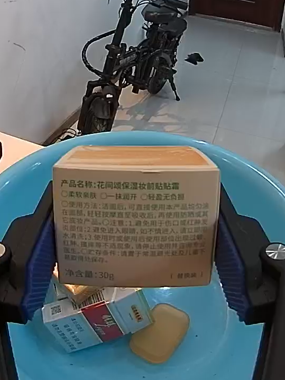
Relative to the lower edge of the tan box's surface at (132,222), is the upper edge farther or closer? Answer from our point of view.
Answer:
closer
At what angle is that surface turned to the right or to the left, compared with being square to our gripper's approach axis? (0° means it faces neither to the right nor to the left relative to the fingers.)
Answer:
1 degree to the right
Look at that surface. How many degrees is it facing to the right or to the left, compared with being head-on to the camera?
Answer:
1 degree to the right
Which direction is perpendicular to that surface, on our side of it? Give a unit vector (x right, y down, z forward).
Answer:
[0.04, 0.24, -0.97]
